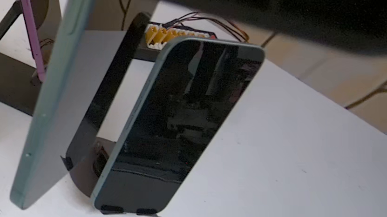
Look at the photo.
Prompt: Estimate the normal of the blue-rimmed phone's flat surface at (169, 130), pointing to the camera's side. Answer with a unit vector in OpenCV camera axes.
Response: (0.52, 0.48, -0.71)

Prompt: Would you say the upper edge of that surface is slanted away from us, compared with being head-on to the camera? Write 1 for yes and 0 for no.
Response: 0

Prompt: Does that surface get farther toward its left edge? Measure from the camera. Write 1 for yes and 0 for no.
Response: 0

